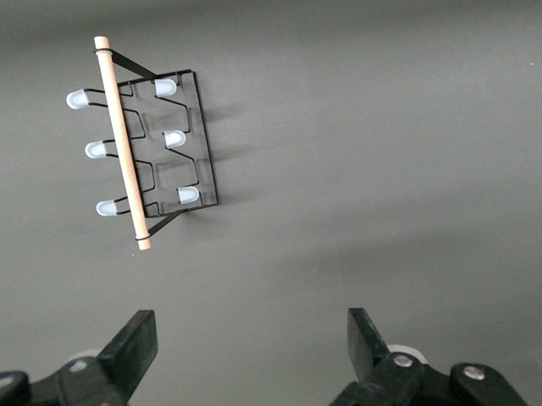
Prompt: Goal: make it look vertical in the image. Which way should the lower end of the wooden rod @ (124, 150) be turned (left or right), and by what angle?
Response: Turn it left by 12 degrees.

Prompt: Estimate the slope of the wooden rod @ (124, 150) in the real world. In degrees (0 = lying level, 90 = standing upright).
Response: 4 degrees.

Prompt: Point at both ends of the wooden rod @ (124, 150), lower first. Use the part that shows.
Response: (145, 249) and (99, 36)

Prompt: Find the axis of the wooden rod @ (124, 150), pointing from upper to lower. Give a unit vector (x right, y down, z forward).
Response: (0.17, 0.98, 0.09)

